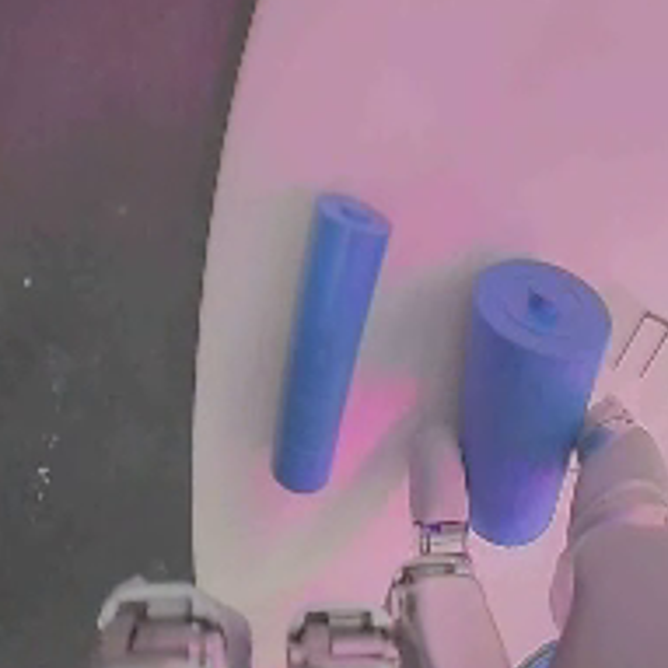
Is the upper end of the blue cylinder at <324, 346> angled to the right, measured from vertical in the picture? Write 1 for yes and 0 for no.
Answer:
1
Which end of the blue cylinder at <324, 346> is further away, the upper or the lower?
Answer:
the lower end
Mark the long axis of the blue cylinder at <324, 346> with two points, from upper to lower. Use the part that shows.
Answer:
<359, 201> and <299, 492>
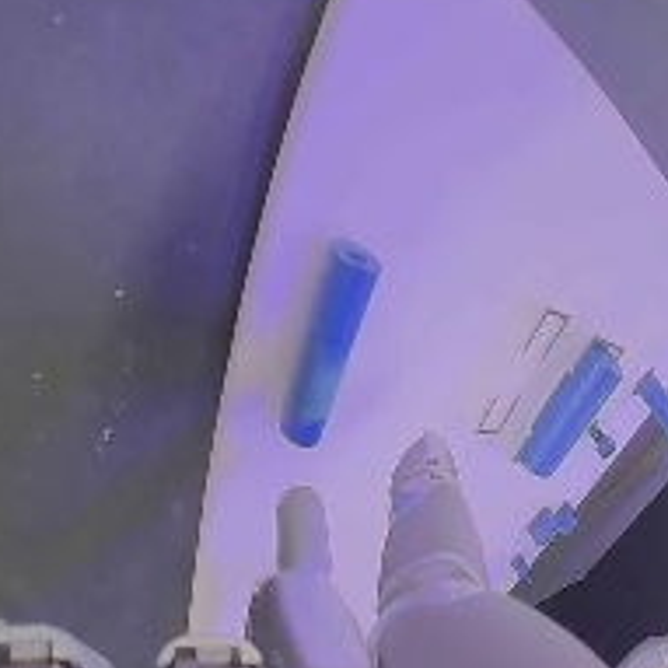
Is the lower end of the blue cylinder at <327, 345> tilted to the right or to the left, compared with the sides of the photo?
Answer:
to the left
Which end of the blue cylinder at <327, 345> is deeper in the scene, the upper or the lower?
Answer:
the lower end
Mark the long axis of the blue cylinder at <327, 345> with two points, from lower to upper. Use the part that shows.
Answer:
<297, 445> and <360, 245>
